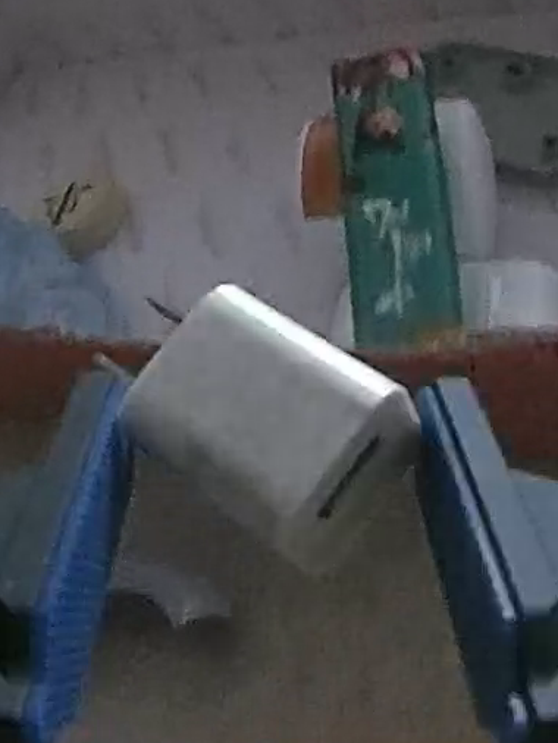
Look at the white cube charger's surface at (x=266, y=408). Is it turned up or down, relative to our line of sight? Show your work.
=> Normal (right, down, forward): (-0.30, -0.32, -0.90)
Result: Up.
